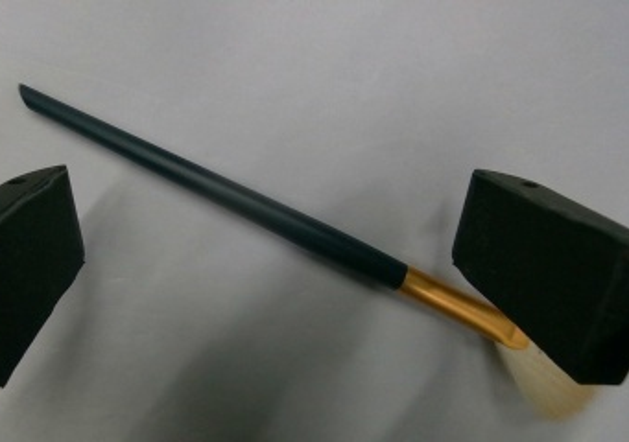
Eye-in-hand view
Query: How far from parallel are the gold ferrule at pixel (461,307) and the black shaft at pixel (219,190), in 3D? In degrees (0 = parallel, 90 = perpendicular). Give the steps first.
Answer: Ends: right (528,343); left (404,276)
Axis, left to right (right, down, forward): [0.87, 0.47, 0.12]
Other ends: right (403,279); left (17,92)
Other axis, left to right: [0.89, 0.44, 0.15]
Result: 3 degrees
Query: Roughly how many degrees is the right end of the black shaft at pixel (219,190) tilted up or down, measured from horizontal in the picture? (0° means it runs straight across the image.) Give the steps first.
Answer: Ends: right (403,279); left (17,92)
Result: 26 degrees down
